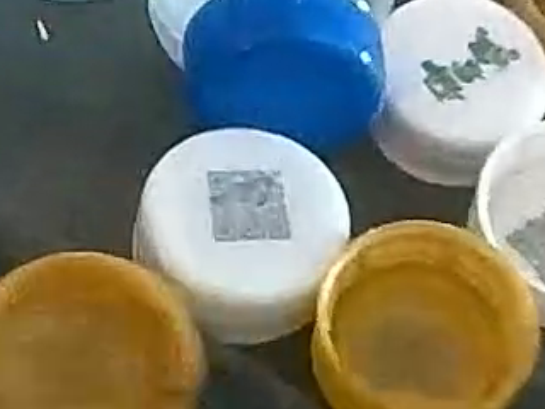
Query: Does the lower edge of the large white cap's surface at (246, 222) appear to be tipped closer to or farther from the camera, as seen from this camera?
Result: Closer to the camera
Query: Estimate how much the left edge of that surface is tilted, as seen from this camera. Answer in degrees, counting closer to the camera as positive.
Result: 6
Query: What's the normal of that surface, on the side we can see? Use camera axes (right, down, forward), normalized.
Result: x=0.11, y=-0.50, z=-0.86
